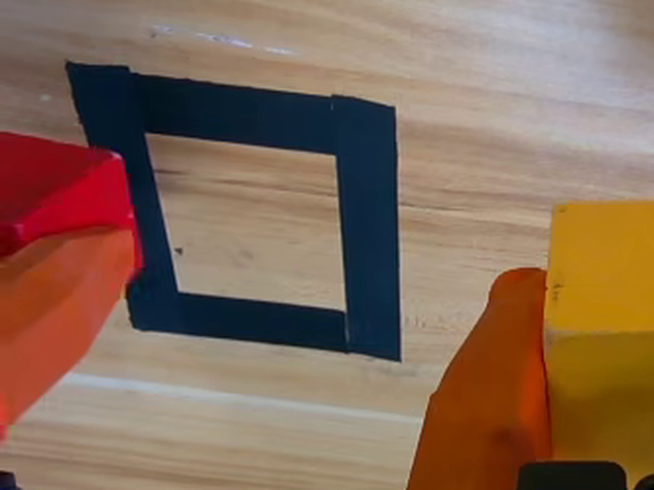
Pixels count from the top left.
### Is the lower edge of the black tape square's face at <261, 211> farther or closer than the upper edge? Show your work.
Normal (right, down, forward): (-0.35, 0.51, -0.79)
Result: farther

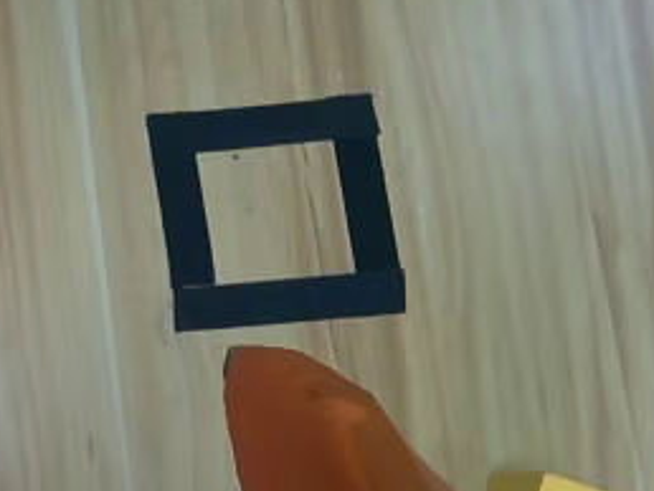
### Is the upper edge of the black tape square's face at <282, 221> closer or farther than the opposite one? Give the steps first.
Normal (right, down, forward): (0.32, -0.23, -0.92)
Result: farther

